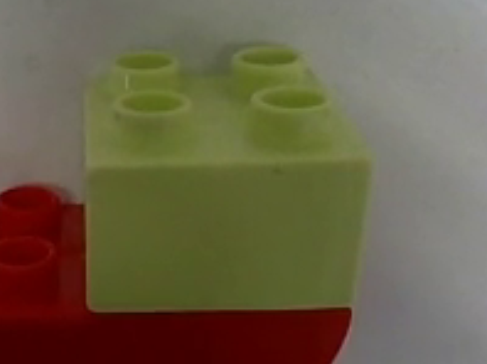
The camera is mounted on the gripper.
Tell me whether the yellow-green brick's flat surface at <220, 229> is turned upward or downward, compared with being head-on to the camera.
downward
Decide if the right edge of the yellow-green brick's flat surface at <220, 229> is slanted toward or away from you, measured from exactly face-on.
away from me
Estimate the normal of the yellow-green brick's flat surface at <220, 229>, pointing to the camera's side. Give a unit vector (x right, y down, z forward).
x=0.15, y=0.40, z=-0.90
